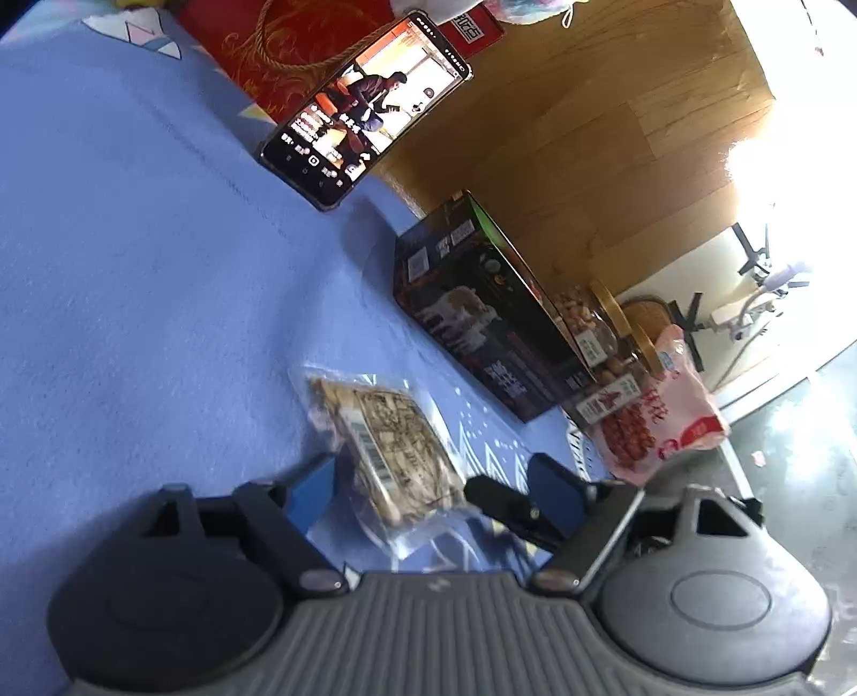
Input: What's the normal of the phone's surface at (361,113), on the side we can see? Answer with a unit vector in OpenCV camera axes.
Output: (0.42, 0.52, -0.74)
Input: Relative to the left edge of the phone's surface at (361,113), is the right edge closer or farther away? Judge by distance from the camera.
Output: Farther away
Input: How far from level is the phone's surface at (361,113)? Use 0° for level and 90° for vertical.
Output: 67 deg
